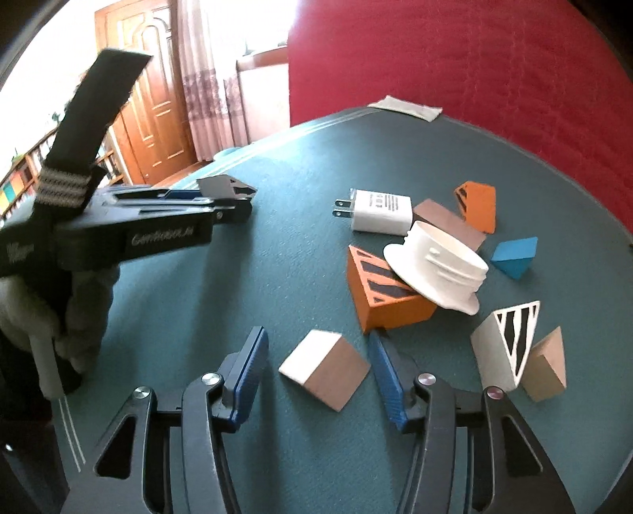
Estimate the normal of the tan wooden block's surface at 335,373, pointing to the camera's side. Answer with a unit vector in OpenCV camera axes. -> x=0.49, y=-0.18, z=-0.85
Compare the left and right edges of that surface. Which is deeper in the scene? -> right
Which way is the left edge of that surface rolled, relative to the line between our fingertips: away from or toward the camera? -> toward
